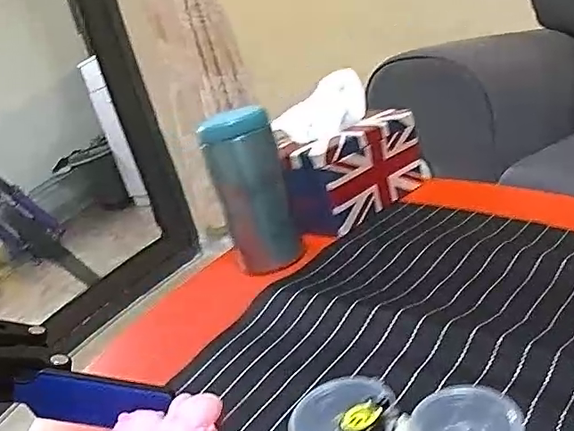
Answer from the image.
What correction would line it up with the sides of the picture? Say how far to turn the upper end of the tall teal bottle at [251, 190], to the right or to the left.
turn it right by 17°
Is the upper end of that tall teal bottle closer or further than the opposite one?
closer
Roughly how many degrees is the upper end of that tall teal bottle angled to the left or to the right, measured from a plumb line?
right by 1°
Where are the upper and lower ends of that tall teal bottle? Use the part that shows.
[227, 111] and [275, 270]
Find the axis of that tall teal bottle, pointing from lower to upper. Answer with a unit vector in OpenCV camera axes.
[-0.25, -0.90, -0.35]
